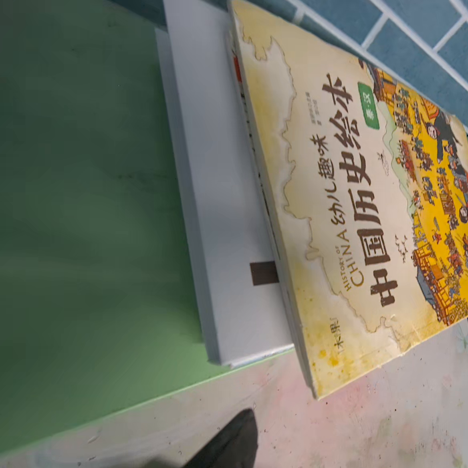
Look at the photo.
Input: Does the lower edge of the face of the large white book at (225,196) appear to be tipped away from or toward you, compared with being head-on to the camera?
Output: toward
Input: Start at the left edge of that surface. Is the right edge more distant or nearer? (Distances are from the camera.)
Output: more distant
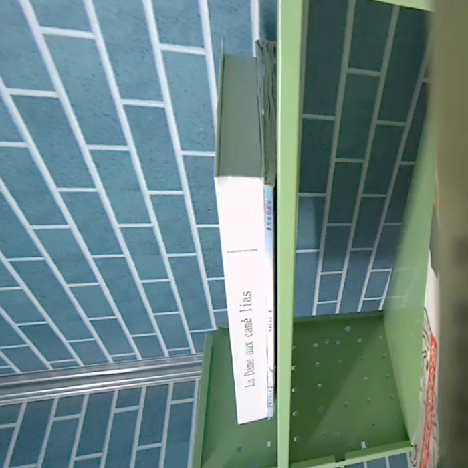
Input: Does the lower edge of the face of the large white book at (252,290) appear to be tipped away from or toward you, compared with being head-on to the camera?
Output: away
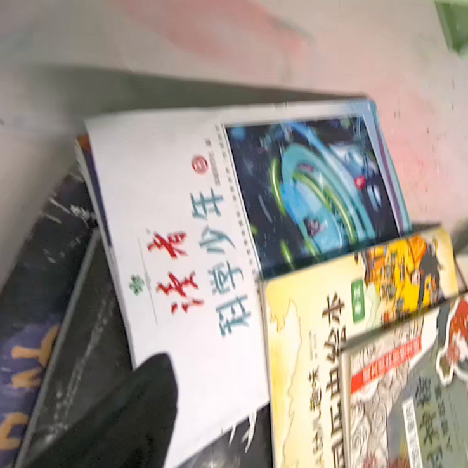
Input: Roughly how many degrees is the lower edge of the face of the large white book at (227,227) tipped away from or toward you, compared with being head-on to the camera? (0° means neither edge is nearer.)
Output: 11 degrees toward
